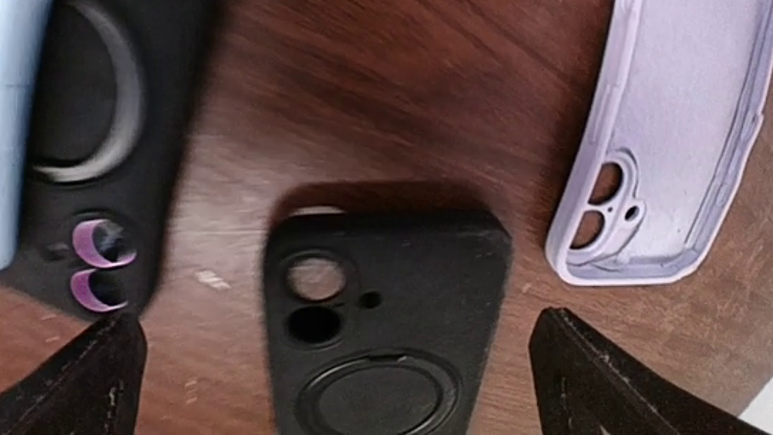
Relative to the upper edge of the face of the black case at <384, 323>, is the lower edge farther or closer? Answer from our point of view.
Farther.
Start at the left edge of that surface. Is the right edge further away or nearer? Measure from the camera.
Further away.
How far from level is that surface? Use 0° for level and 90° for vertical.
1 degree.
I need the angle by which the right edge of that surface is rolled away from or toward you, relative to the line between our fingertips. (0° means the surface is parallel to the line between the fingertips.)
2 degrees away from me.
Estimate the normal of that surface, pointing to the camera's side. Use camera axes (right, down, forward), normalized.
[0.14, 0.48, -0.86]
